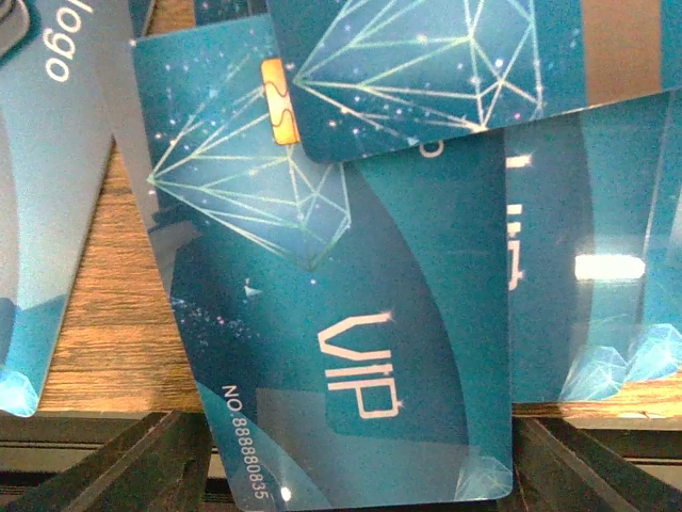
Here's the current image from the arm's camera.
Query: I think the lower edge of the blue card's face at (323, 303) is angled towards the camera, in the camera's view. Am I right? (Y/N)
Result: N
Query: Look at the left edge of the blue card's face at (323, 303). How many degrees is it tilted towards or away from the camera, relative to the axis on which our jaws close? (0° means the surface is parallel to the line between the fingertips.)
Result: away from the camera by 3 deg
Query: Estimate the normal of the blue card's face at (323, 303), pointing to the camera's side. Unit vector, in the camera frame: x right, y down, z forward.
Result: (-0.07, 0.33, -0.94)
